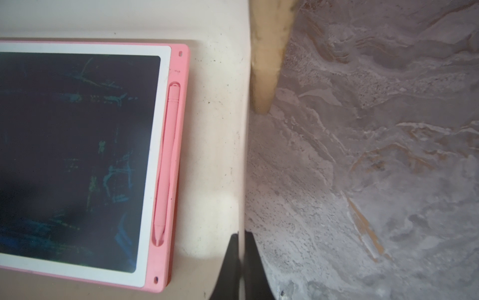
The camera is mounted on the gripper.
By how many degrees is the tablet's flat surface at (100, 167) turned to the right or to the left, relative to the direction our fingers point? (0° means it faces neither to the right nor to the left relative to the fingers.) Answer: 4° to the left
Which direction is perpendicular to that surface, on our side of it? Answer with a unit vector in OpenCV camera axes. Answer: (-0.07, -0.08, -0.99)
